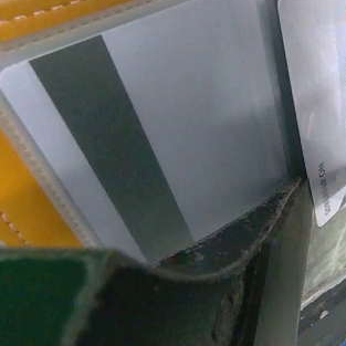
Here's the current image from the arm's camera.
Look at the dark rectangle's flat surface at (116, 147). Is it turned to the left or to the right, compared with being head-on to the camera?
To the right.

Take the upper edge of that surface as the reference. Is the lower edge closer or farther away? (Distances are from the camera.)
Farther away.

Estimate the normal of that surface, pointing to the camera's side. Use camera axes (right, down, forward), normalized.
[0.41, 0.50, -0.76]

